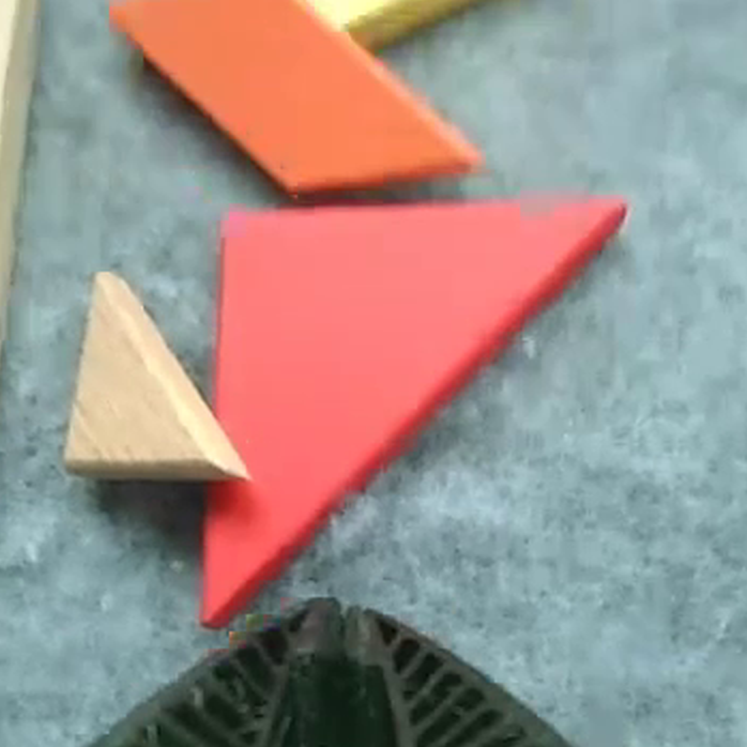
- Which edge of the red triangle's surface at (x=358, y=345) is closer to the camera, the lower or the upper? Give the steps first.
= Normal (right, down, forward): x=-0.11, y=-0.26, z=-0.96
Result: Lower.
